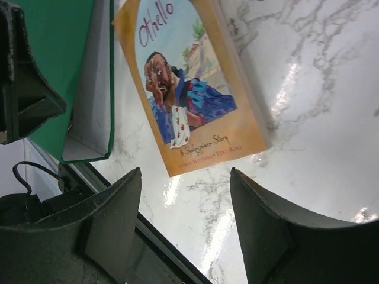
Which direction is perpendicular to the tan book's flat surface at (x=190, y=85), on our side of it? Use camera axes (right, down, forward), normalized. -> (-0.69, 0.22, -0.69)
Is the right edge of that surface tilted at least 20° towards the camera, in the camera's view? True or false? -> true
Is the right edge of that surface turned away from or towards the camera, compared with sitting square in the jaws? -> towards
